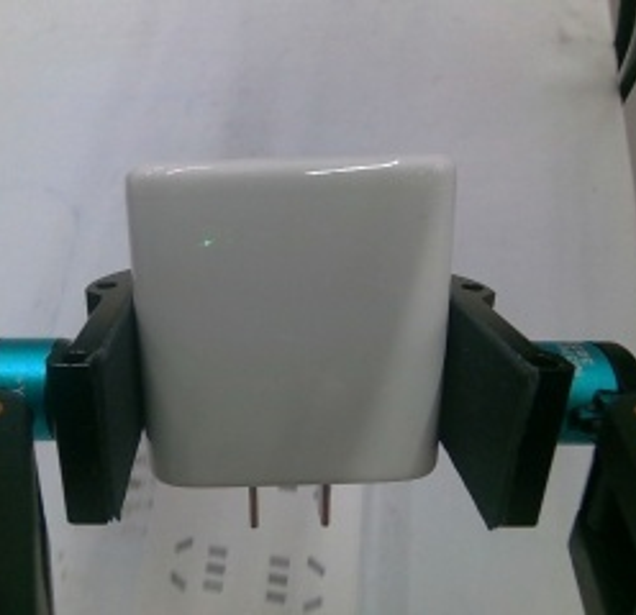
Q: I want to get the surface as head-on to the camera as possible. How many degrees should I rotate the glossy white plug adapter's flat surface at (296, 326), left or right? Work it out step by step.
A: Normal (right, down, forward): x=0.12, y=0.26, z=-0.96
Result: Turn it 5 degrees left
